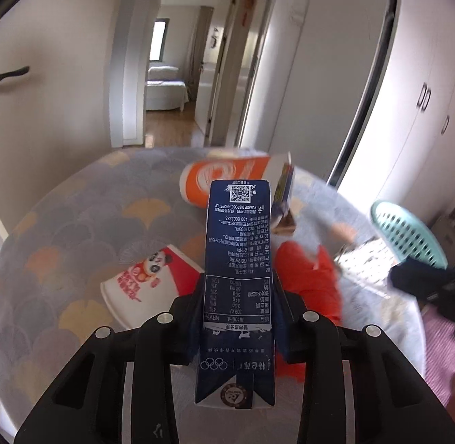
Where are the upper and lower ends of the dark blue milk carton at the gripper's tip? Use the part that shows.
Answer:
[241, 179] and [235, 408]
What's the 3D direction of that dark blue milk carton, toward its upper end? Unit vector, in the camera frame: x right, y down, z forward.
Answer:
x=0.05, y=-0.83, z=0.56
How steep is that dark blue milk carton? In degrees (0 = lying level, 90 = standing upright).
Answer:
11°
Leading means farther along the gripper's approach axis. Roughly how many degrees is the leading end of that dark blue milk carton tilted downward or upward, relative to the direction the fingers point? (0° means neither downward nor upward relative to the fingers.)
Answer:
upward by 42°
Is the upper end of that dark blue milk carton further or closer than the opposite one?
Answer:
further
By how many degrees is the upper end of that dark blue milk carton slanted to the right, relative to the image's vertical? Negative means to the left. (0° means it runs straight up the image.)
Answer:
1
